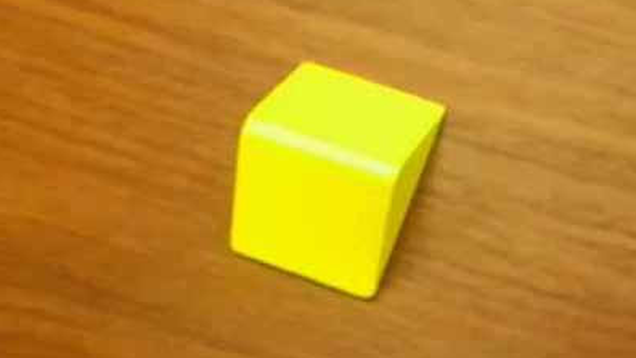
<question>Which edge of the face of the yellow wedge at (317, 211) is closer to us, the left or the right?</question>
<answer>Right.</answer>
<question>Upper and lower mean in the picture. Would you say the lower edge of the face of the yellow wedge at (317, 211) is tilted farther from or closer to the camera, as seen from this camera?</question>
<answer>Farther.</answer>
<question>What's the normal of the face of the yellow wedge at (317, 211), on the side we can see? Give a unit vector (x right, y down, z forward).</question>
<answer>(-0.40, 0.45, -0.80)</answer>
